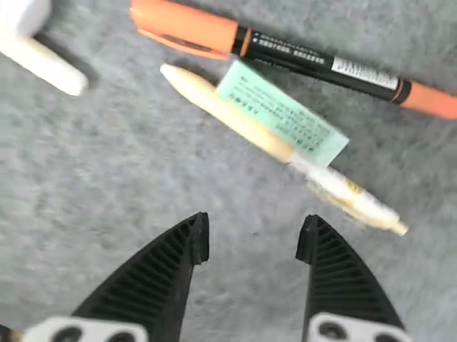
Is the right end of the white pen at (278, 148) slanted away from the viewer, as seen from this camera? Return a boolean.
True

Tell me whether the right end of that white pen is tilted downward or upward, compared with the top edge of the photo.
Downward

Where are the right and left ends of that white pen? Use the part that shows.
(402, 236) and (161, 65)

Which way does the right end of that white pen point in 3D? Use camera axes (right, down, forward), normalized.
x=0.82, y=0.53, z=0.22

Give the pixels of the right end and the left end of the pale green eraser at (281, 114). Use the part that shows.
(339, 153) and (225, 74)

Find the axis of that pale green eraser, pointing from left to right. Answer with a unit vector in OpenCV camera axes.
x=0.83, y=0.51, z=0.21

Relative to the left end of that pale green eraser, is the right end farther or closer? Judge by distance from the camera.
Farther

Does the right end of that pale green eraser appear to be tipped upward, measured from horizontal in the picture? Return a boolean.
False

